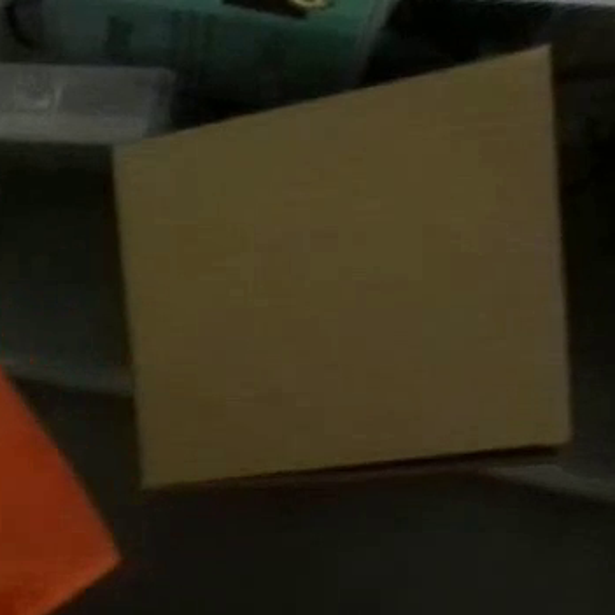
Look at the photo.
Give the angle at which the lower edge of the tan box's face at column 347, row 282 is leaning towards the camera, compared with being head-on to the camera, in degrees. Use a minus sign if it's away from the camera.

5

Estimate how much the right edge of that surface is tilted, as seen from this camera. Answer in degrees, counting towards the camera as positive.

-1

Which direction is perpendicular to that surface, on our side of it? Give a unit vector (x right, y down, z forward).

[0.00, -0.08, -1.00]

